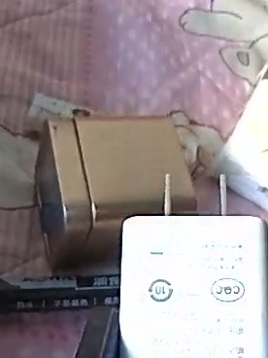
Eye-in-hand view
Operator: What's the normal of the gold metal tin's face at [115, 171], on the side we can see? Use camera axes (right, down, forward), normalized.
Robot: (0.25, -0.51, -0.82)
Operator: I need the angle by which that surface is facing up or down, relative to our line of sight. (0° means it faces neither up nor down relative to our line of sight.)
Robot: 32° up
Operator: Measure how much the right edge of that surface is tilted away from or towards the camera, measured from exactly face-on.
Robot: 15° away from the camera
